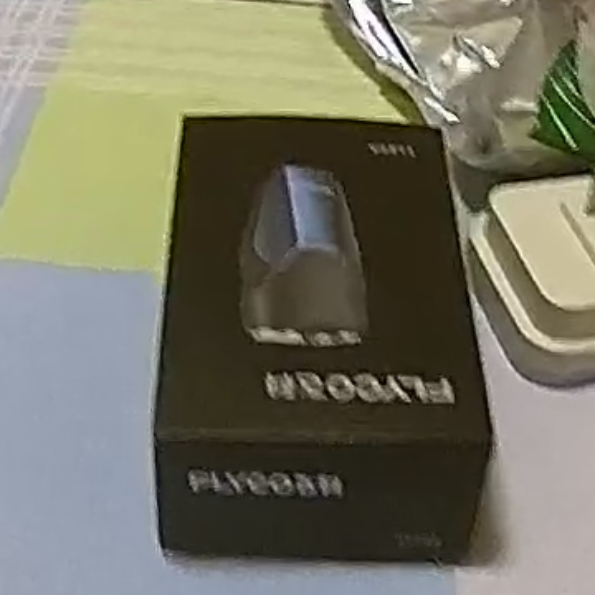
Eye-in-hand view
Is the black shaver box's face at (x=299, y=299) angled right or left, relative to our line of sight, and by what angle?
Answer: Right by 4 degrees
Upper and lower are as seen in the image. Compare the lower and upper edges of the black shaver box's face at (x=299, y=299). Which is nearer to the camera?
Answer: The lower edge
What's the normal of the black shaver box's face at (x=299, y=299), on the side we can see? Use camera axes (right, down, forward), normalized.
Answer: [0.05, -0.73, -0.69]
